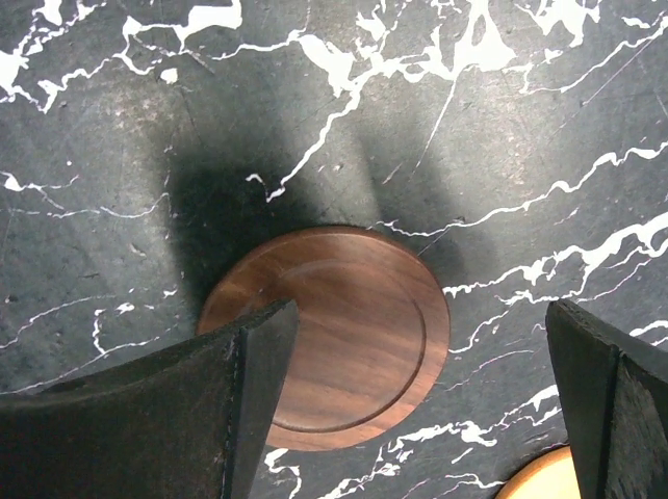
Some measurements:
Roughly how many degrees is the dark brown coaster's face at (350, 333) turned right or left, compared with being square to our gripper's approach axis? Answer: 21 deg right
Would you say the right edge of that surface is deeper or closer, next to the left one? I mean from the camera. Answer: deeper
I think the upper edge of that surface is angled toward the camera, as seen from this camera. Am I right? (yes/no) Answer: yes
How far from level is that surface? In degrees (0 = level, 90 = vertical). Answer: 1 deg
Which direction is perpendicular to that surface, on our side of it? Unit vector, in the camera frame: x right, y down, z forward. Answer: [0.11, 0.32, -0.94]
